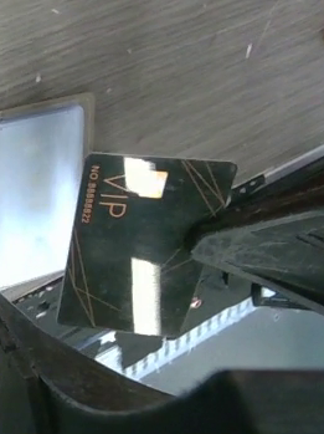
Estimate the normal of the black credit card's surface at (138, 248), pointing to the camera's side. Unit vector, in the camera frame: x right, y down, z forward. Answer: (0.22, 0.47, -0.85)
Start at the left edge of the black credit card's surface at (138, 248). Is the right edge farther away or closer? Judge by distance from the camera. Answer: farther away
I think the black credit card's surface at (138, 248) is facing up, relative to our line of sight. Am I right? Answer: no
